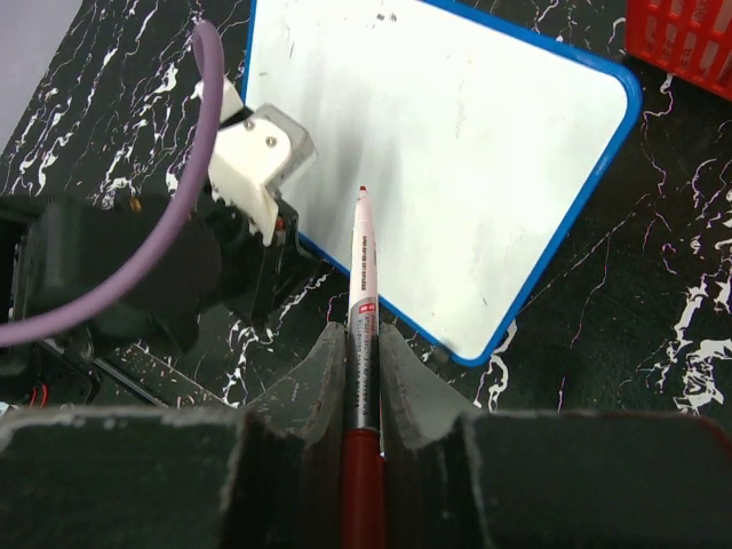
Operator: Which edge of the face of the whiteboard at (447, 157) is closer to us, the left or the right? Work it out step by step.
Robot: Normal (right, down, forward): [-0.60, 0.29, -0.74]
Result: the right edge
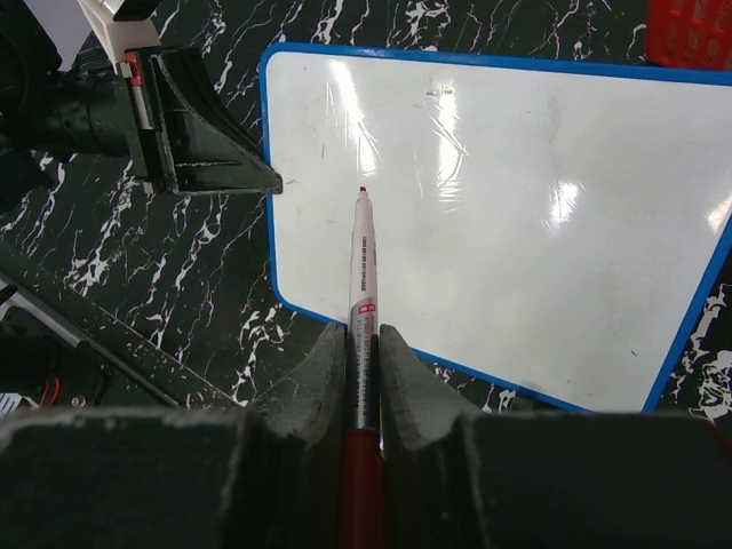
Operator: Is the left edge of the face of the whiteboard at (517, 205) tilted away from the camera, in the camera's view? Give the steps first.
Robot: Normal (right, down, forward): [-0.49, 0.38, -0.78]
Result: yes
